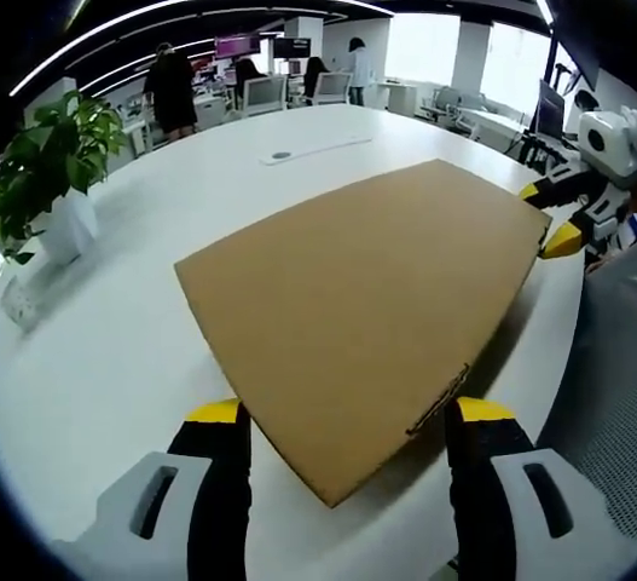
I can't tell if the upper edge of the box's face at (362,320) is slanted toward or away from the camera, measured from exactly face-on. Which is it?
Away from the camera

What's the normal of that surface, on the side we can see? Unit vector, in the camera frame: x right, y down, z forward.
(-0.04, -0.65, -0.76)

